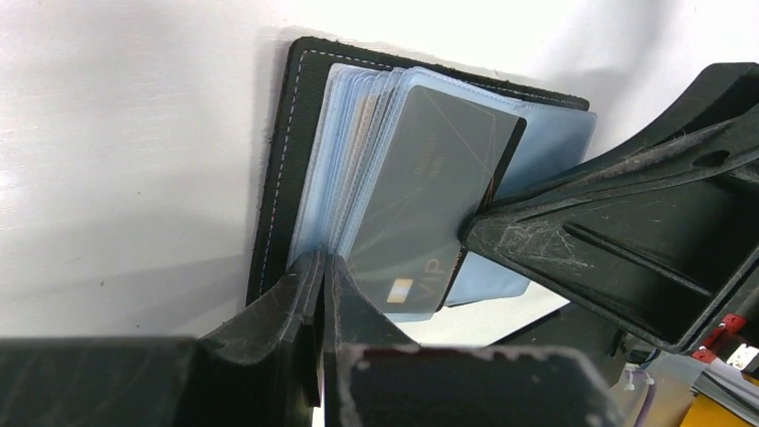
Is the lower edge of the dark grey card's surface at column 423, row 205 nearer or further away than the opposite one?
Further away
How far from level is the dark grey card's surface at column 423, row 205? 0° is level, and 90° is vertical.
4 degrees
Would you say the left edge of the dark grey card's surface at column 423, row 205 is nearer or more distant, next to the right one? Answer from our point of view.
Nearer
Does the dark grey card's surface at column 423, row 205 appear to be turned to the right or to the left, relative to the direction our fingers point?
To the right
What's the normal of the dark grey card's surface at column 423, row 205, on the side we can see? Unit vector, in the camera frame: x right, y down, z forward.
[0.55, 0.41, -0.73]
